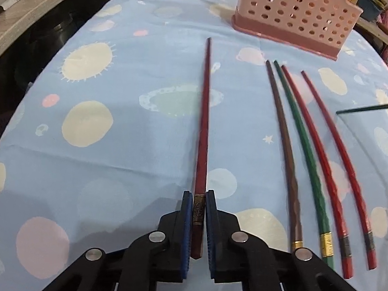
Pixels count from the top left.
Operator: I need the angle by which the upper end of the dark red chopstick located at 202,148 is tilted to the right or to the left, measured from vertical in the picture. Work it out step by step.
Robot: Ends: upper 209,37; lower 195,259
Result: right by 3 degrees
